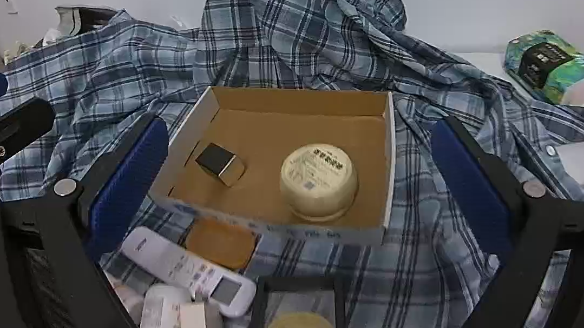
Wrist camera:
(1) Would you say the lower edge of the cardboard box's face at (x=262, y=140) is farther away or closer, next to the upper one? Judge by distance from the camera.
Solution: Closer.
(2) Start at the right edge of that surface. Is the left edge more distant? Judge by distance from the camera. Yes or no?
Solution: Yes.
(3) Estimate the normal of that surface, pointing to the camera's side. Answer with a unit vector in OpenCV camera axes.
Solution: (-0.15, -0.61, -0.77)
